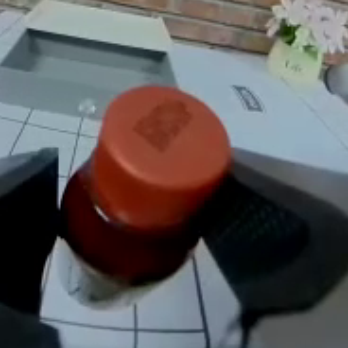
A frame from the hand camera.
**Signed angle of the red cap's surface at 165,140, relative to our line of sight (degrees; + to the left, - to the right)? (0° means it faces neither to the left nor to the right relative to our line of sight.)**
-20

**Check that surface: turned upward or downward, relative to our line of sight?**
up

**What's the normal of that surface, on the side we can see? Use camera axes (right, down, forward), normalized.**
(0.33, -0.39, -0.86)

